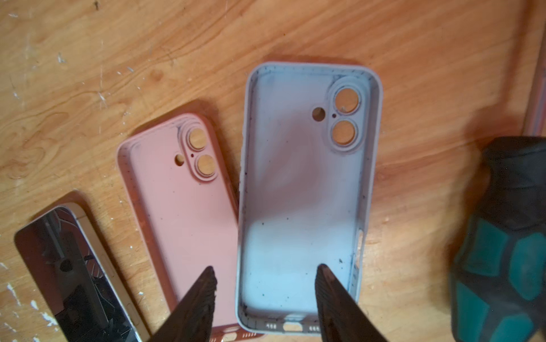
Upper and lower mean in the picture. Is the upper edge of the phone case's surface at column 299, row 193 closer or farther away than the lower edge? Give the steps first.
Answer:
Normal (right, down, forward): x=-0.04, y=0.13, z=-0.99
Result: closer
